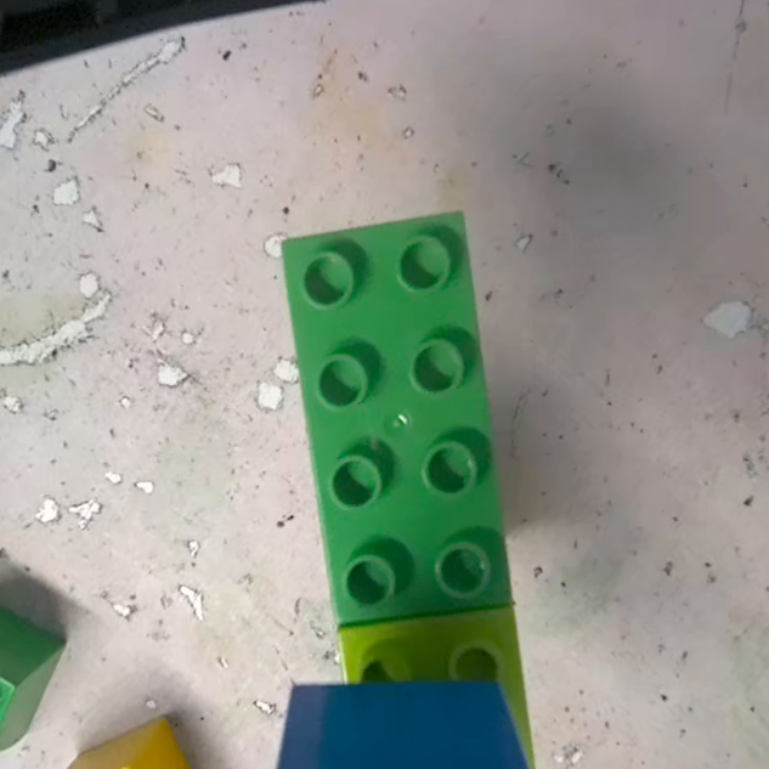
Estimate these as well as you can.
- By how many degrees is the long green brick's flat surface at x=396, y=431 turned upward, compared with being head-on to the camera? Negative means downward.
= -7
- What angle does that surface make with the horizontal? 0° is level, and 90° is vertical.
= 3°
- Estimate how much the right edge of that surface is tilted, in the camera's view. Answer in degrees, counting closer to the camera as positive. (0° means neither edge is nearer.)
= 1
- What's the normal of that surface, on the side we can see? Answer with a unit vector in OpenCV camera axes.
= x=-0.03, y=0.07, z=-1.00
